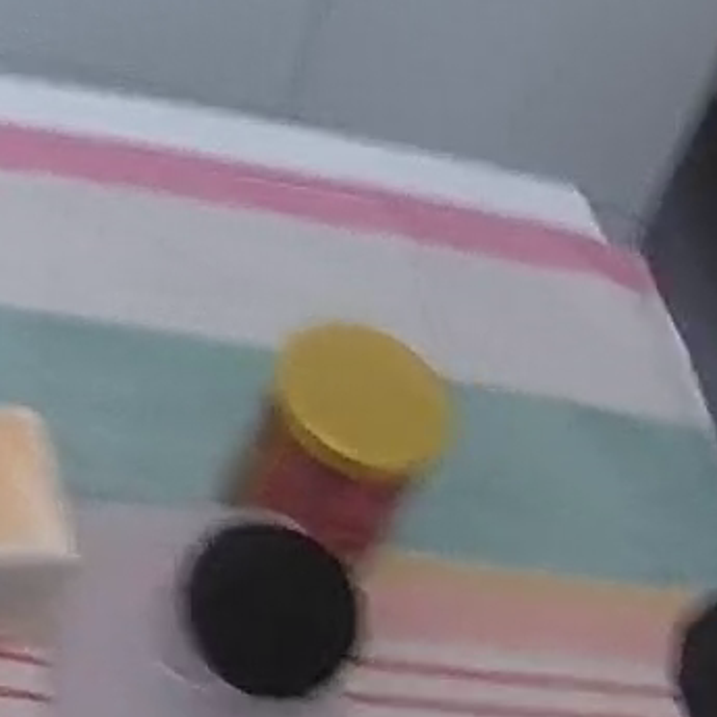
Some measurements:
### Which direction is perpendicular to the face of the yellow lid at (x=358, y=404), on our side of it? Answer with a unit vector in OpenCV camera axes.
(0.36, -0.67, -0.65)

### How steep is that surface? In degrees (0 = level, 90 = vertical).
2°

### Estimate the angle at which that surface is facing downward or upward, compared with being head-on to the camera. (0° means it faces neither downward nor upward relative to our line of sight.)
up by 44°

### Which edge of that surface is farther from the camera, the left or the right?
right

